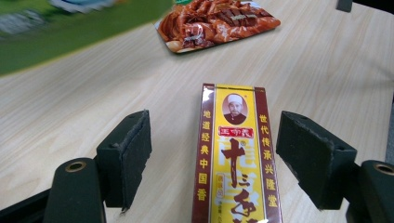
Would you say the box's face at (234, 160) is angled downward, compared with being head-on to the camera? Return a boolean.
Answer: false
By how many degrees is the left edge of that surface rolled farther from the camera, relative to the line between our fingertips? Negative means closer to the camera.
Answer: 0
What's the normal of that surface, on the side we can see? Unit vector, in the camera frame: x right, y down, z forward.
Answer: [0.01, -0.56, -0.83]
